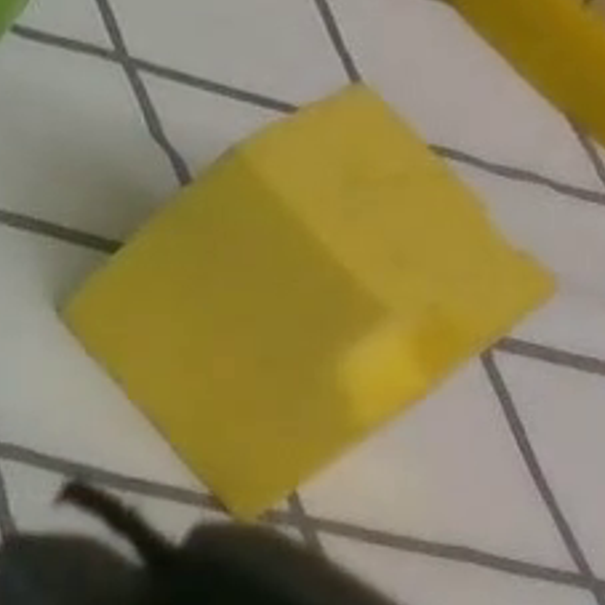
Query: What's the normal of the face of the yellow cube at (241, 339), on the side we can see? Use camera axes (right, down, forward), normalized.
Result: (-0.37, 0.30, -0.88)
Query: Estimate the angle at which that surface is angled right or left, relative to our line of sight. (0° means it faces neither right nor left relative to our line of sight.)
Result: left by 24°
